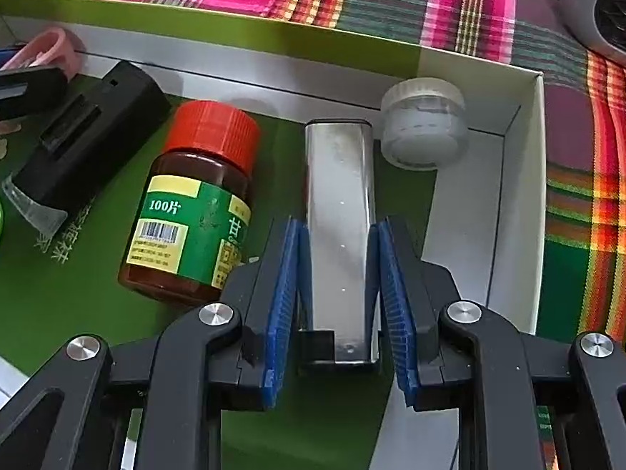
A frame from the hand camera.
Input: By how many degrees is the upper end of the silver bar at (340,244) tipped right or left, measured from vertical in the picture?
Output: 0°
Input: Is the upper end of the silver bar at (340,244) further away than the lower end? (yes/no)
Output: Yes
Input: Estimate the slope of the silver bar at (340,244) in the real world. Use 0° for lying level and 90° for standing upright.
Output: 2°
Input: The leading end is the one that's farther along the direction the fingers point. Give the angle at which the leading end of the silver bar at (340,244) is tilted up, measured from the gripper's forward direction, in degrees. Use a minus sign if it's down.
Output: 43
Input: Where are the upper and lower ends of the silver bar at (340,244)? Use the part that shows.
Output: (340,121) and (340,367)
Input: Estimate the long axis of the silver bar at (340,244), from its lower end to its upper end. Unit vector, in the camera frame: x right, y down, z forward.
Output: [0.02, -0.96, 0.29]
